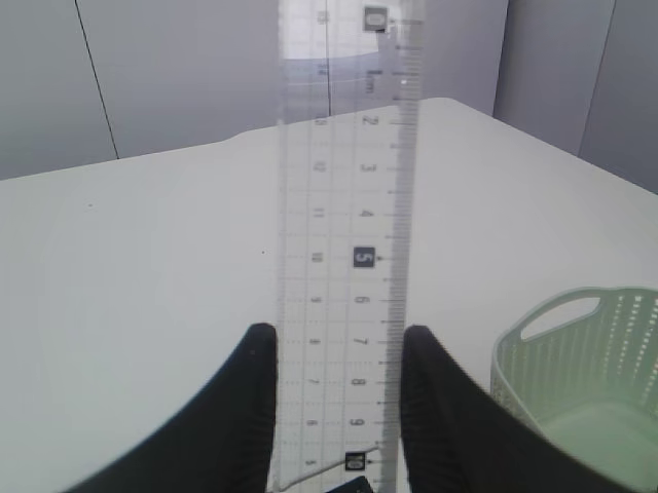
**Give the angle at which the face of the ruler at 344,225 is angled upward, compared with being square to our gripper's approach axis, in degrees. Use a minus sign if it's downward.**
12

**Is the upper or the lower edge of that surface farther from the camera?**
lower

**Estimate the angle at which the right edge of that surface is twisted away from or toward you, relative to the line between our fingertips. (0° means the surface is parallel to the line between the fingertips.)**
0 degrees

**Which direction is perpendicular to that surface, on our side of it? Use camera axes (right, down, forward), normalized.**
x=-0.01, y=0.20, z=-0.98

